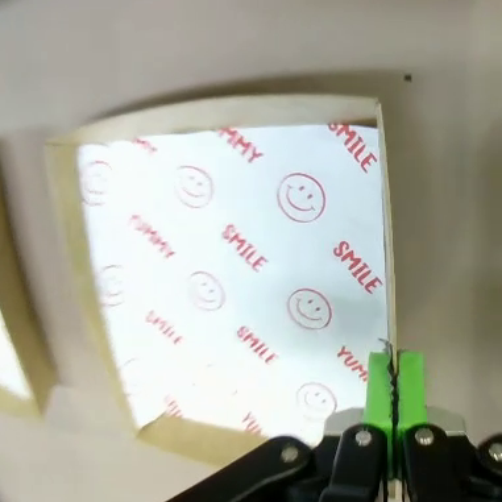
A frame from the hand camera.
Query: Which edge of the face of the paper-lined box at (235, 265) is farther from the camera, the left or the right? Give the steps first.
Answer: Normal (right, down, forward): x=-0.34, y=0.34, z=-0.88
Result: left
